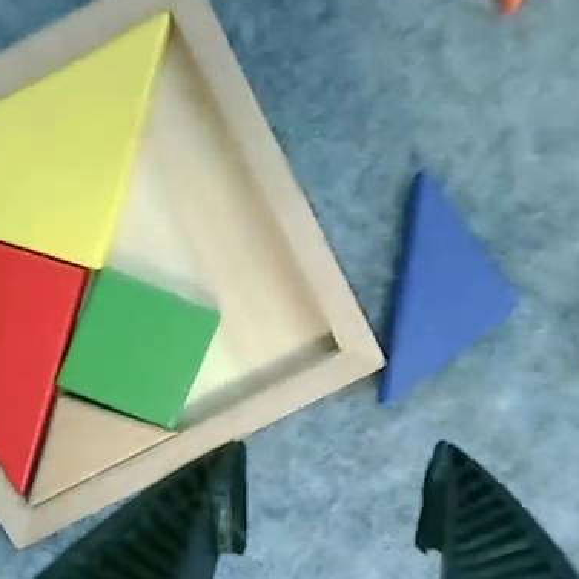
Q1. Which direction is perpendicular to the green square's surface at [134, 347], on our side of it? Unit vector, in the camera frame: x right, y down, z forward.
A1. [0.06, 0.10, -0.99]

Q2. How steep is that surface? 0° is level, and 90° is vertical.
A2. 1°

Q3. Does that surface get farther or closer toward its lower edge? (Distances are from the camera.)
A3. farther

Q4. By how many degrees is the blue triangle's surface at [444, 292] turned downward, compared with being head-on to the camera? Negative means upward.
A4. 6

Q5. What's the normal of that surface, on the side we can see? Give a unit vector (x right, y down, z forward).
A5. [0.06, 0.09, -0.99]

